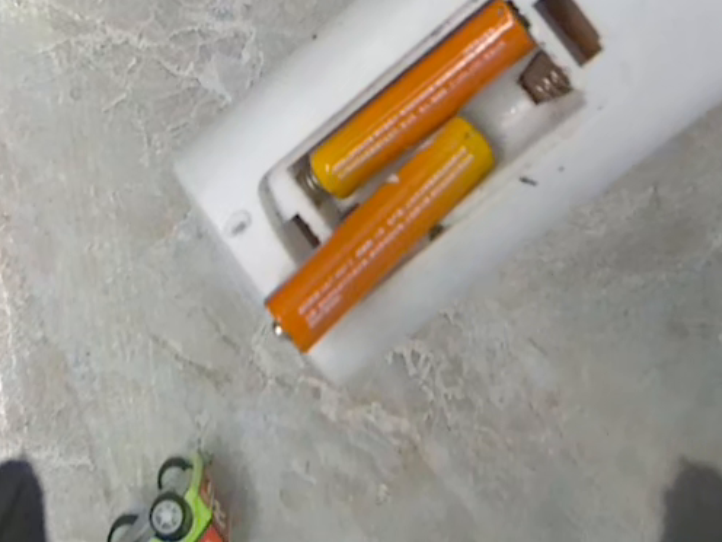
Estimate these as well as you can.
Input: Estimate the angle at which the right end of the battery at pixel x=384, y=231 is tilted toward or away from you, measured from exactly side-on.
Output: toward me by 6 deg
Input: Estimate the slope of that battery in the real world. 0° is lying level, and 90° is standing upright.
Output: 6 deg
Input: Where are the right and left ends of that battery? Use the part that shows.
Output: x=482, y=136 and x=282, y=331
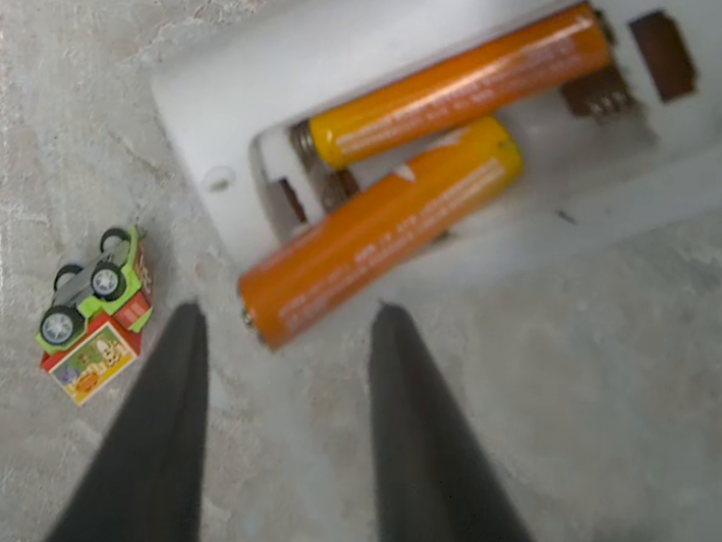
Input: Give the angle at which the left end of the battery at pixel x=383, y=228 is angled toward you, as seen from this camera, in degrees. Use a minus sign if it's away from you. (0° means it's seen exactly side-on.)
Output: -1
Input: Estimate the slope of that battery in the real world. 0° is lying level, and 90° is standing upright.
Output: 1 deg
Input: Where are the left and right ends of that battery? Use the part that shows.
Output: x=249, y=323 and x=511, y=137
